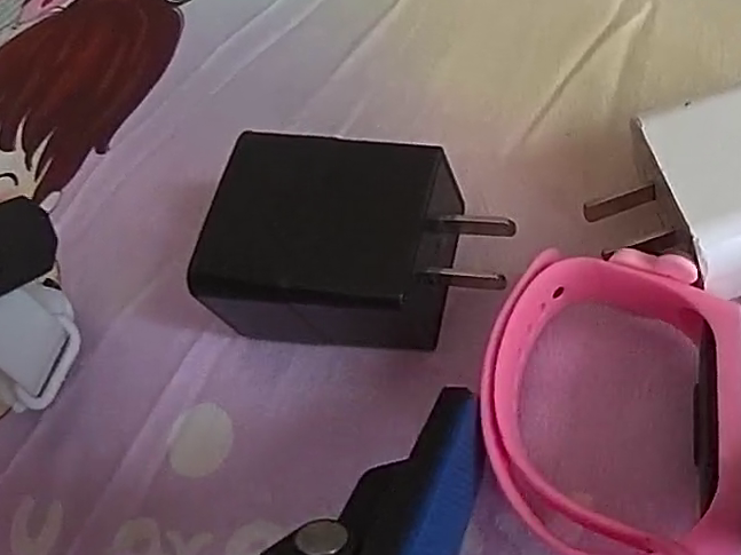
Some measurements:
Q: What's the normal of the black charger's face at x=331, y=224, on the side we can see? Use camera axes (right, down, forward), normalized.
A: [-0.28, -0.41, -0.87]
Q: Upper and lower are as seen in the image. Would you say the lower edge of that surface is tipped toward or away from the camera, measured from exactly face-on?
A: Toward the camera
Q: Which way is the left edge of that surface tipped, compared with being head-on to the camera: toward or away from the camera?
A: Away from the camera
